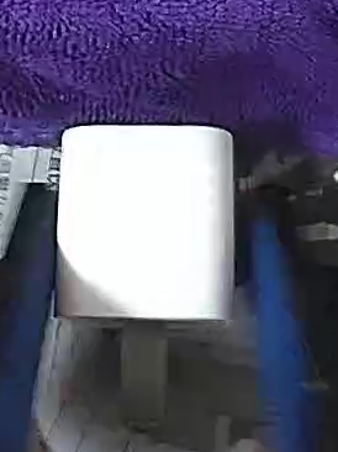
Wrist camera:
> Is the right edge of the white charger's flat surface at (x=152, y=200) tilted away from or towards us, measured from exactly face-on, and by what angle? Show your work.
Normal (right, down, forward): x=0.02, y=-0.41, z=-0.91
Result: 0 deg.
